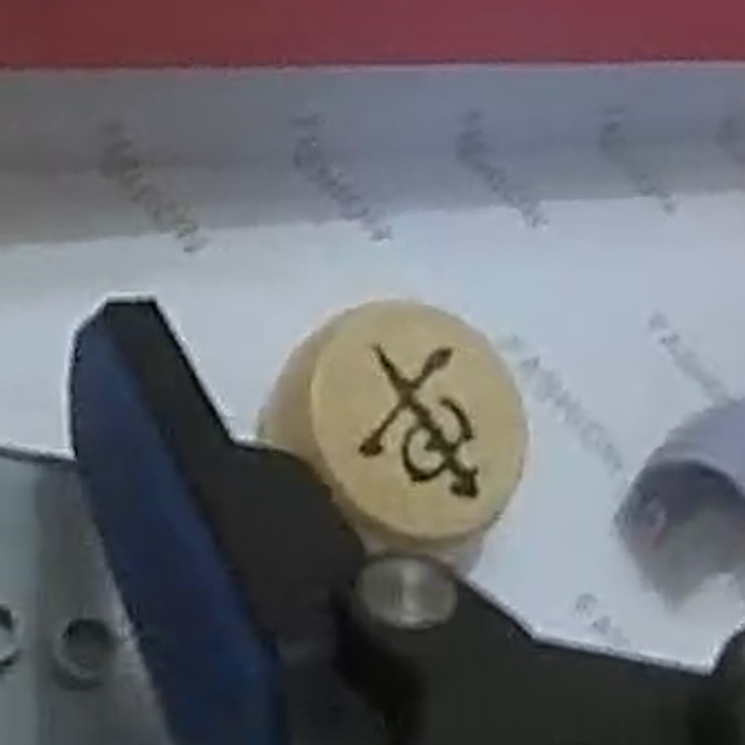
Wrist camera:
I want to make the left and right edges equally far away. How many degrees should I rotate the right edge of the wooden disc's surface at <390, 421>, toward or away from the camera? turn it 30° toward the camera
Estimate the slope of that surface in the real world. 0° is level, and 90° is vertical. 10°
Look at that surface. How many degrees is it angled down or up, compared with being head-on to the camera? 21° up
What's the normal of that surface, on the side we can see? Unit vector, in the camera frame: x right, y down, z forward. (0.46, -0.35, -0.81)
